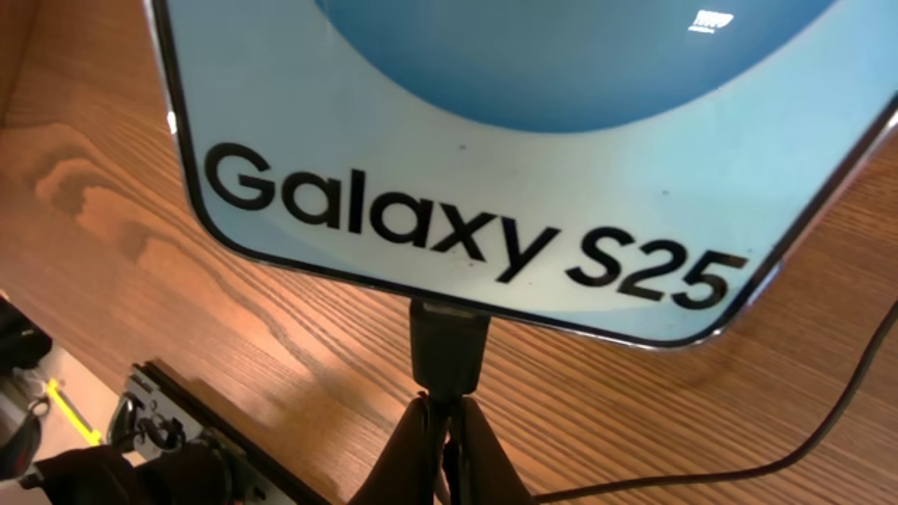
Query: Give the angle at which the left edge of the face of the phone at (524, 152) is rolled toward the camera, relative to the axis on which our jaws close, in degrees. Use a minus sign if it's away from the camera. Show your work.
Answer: Normal (right, down, forward): [-0.14, 0.58, -0.80]
Line between the fingertips: [1.00, 0.01, 0.00]
Result: -8
